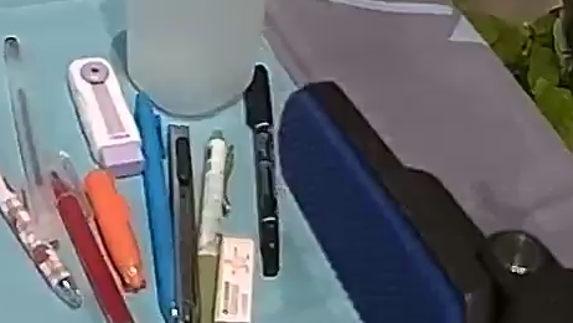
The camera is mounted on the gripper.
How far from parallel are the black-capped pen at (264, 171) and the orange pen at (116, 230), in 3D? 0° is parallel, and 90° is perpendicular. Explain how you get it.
Ends: upper (254, 65); lower (271, 276)
Axis, lower to upper (right, down, forward): [-0.11, -0.78, 0.62]
Other ends: upper (94, 169); lower (137, 291)
Other axis, lower to upper: [-0.45, -0.76, 0.46]
Result: 22 deg

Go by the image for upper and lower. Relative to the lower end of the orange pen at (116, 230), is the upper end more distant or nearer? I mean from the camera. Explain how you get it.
Ends: upper (94, 169); lower (137, 291)
Axis, lower to upper (right, down, forward): [-0.45, -0.76, 0.46]
Result: more distant

